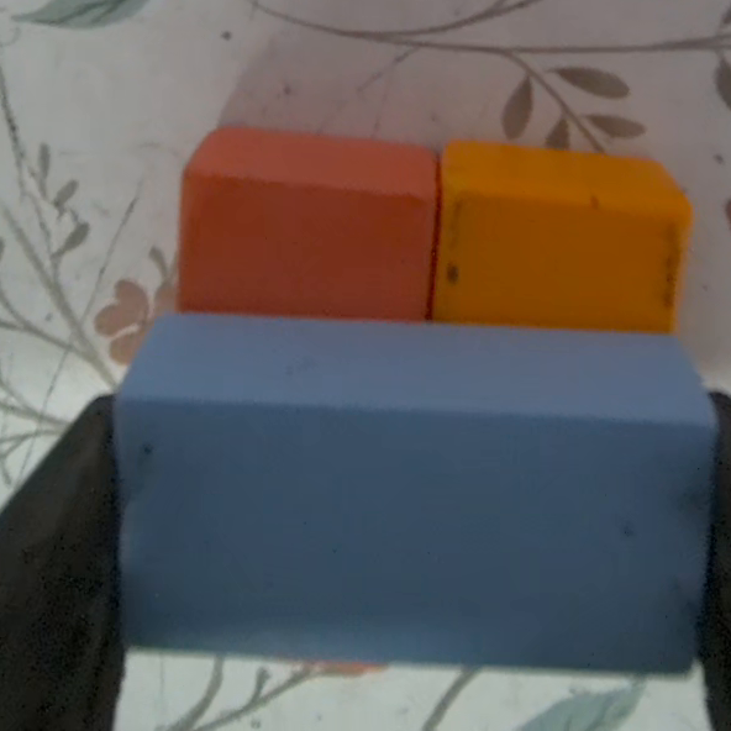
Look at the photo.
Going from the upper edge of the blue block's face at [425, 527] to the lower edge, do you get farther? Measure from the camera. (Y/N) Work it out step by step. Normal (right, down, forward): [-0.05, 0.52, -0.86]
Result: Y
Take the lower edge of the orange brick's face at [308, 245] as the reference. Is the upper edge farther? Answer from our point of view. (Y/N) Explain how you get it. Normal (right, down, forward): [-0.06, 0.51, -0.86]
Result: N
